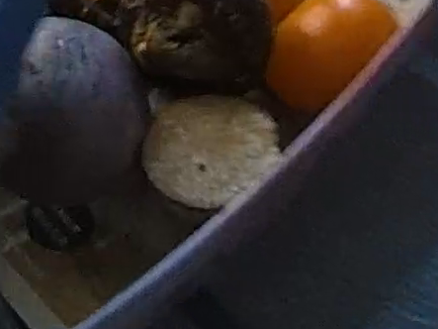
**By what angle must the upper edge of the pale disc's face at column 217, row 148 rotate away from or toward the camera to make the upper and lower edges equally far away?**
turn it 24° toward the camera

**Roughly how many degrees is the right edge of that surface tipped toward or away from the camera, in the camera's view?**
1° toward

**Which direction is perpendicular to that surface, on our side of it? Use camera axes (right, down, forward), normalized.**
x=-0.01, y=-0.38, z=-0.92

